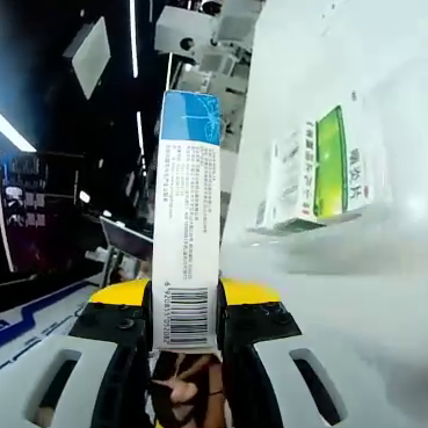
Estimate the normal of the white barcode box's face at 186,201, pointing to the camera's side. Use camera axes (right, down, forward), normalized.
[0.22, -0.12, -0.97]
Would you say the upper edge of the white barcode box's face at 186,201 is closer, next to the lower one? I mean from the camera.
No.
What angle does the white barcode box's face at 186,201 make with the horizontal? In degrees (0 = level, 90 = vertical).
89 degrees.
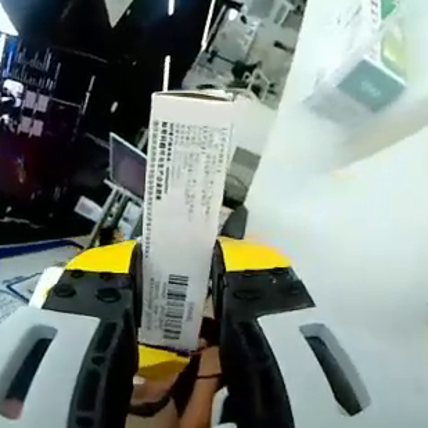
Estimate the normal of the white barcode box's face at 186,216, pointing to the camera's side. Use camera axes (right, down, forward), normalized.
[0.04, 0.37, -0.93]
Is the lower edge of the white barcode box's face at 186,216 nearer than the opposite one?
No.
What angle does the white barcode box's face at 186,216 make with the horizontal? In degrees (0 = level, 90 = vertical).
88 degrees.
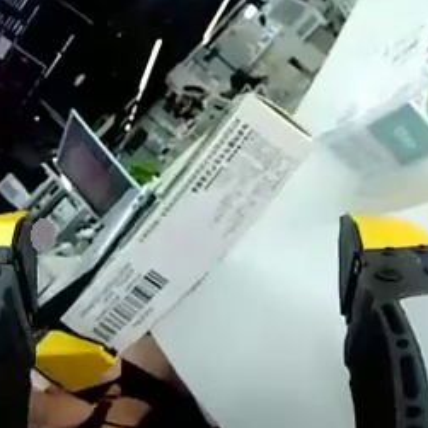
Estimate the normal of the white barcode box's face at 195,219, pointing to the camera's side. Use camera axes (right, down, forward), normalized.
[0.02, 0.25, -0.97]
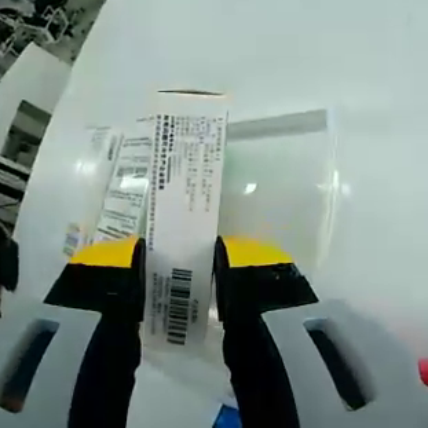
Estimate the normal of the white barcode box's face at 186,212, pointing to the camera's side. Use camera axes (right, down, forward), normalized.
[0.04, 0.24, -0.97]
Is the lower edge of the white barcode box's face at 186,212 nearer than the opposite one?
No.
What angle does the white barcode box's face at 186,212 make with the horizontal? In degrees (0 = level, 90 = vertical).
46 degrees.
